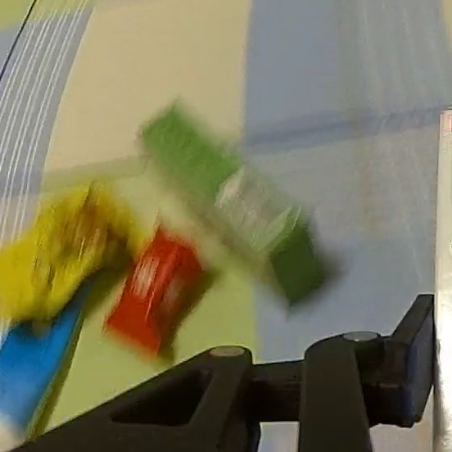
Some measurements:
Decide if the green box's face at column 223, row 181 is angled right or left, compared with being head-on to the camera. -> left
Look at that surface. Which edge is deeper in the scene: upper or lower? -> the upper edge
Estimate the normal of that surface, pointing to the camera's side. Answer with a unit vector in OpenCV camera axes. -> (-0.27, -0.54, -0.80)
